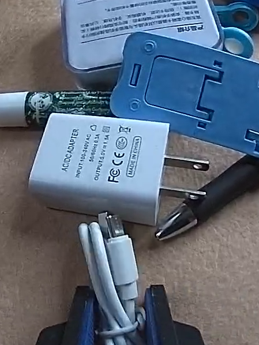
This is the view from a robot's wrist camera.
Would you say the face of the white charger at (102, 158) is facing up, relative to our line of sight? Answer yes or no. yes
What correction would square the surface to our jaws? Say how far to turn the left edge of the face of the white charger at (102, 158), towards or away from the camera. turn it 5 degrees towards the camera
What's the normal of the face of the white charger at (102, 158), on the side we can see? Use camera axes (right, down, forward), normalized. (-0.06, -0.43, -0.90)
